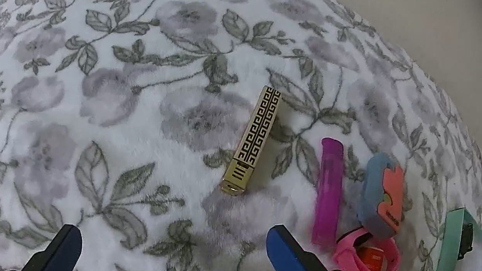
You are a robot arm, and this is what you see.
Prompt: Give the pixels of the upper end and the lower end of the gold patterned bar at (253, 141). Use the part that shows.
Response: (274, 88) and (229, 194)

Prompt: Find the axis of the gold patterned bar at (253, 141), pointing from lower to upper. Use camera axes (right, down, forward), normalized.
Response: x=0.38, y=-0.81, z=0.45

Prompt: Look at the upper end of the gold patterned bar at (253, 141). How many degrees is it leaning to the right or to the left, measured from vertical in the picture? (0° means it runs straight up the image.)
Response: 23 deg to the right.

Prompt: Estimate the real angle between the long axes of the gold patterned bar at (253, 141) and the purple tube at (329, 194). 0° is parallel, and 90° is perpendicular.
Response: 12 deg.

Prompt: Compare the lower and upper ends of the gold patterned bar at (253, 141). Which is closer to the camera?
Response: The lower end.

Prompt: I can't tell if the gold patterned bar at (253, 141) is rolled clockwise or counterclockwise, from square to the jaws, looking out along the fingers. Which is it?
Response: Clockwise.

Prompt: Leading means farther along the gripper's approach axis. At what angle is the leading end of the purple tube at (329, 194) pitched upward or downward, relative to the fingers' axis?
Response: 59 deg upward.

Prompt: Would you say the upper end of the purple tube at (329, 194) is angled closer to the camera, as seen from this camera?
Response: No.

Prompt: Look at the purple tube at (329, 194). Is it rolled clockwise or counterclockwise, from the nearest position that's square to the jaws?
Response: Clockwise.

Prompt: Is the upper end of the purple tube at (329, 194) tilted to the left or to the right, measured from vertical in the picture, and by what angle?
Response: 7 deg to the right.

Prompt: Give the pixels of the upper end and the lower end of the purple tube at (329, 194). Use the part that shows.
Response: (333, 137) and (319, 249)

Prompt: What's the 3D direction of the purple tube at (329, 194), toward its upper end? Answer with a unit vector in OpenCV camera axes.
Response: x=0.19, y=-0.88, z=0.43

